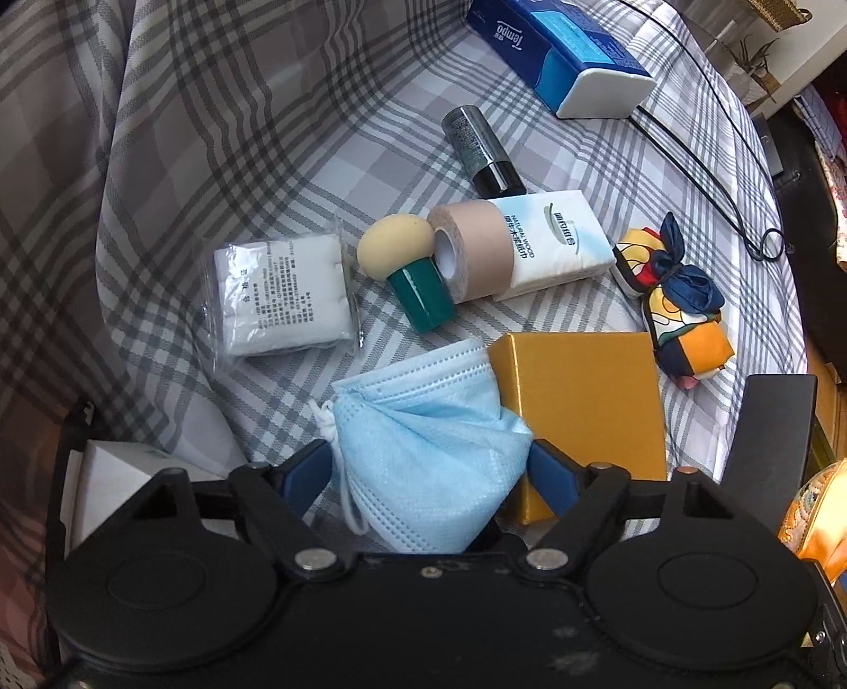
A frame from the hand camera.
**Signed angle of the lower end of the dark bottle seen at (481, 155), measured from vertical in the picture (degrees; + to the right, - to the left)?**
31

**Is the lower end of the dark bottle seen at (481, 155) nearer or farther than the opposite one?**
Nearer

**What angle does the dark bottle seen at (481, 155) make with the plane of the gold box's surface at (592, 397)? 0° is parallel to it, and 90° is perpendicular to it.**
2°

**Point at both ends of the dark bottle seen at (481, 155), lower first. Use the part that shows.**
(509, 202) and (453, 109)

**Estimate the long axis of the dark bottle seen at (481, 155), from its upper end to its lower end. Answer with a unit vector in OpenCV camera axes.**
x=0.39, y=0.91, z=-0.14

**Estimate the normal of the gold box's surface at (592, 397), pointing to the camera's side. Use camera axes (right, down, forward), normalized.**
x=0.19, y=-0.26, z=-0.95

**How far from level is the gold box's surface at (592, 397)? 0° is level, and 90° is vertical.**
0°

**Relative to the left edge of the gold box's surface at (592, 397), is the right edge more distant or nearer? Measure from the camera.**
More distant

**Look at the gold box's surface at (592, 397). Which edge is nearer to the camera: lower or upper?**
Lower

